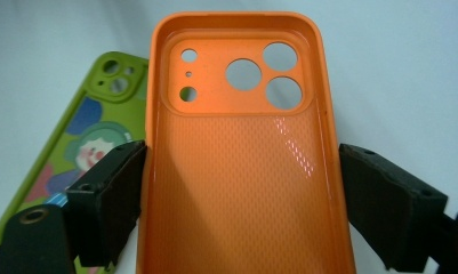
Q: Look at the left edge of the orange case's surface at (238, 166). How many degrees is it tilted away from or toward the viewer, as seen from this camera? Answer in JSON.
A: {"direction": "toward", "degrees": 6}
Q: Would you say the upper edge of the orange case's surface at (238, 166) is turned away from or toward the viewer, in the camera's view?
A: Away.
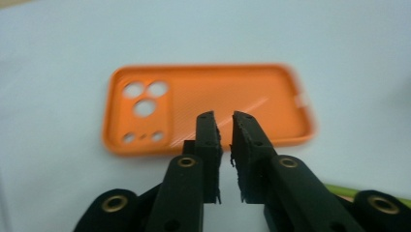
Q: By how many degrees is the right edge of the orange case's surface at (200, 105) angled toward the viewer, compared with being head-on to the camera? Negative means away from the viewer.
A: 0
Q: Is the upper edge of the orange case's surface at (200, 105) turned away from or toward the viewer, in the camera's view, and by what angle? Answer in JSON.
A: {"direction": "away", "degrees": 32}
